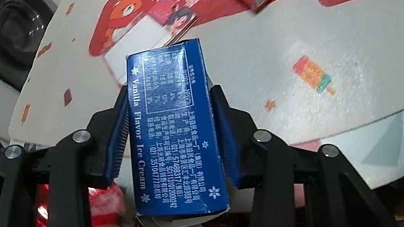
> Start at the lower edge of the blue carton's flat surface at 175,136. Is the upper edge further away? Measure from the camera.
Yes
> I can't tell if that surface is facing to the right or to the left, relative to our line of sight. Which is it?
Left
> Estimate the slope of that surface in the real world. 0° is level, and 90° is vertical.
17 degrees
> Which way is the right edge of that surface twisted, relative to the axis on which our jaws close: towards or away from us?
Towards
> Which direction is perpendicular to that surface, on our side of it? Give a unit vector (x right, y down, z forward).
[-0.14, -0.23, -0.96]
